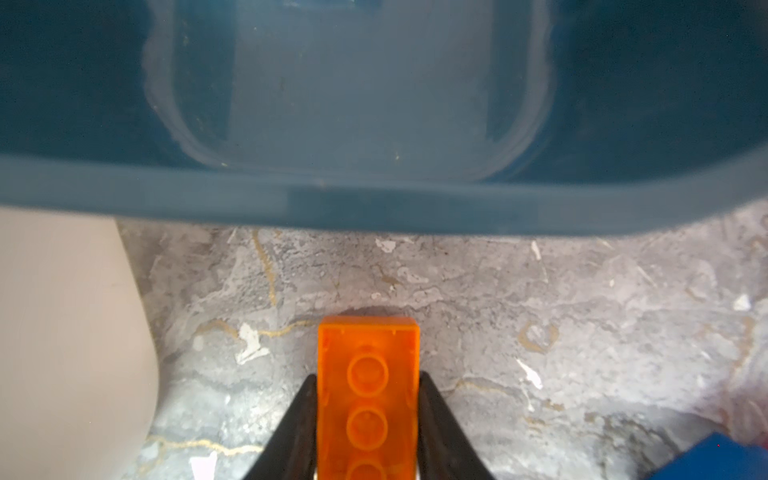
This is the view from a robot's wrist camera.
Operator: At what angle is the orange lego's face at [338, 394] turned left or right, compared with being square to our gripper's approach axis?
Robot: 1° right
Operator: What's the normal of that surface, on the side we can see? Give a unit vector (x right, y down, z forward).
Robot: (0.09, -0.10, -0.99)
